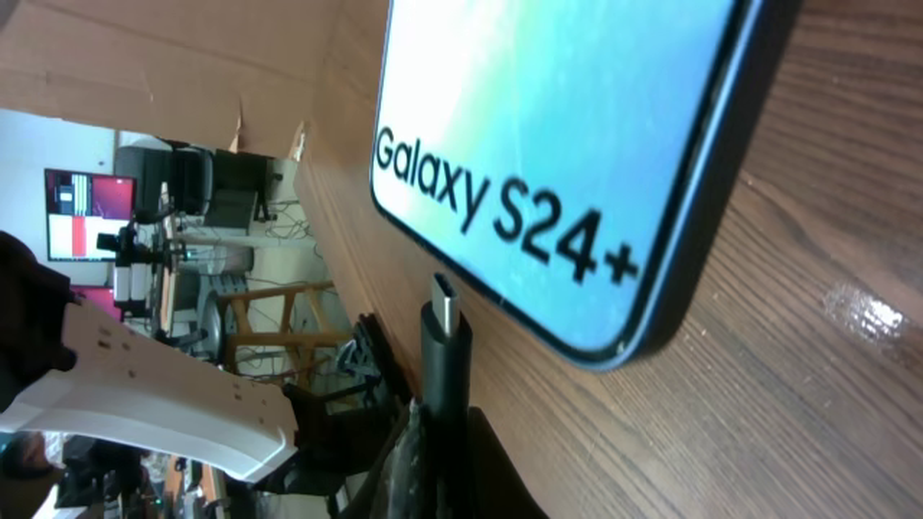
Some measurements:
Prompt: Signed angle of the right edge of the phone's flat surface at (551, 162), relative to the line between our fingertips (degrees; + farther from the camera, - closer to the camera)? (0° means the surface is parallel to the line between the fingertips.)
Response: -55

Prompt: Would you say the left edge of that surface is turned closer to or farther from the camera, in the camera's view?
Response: Farther from the camera

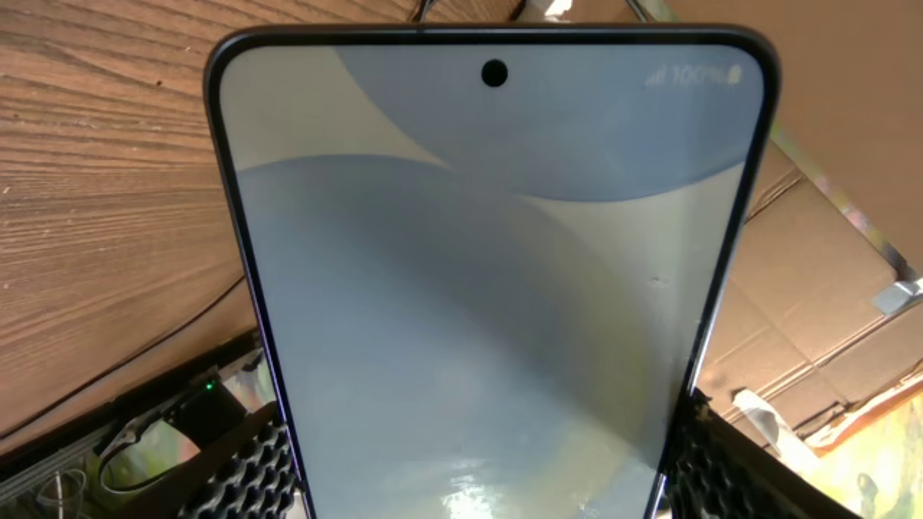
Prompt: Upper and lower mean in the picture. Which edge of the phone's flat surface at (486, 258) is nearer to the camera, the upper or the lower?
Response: The upper edge

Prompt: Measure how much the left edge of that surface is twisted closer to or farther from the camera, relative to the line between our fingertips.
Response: Farther from the camera by 1 degree

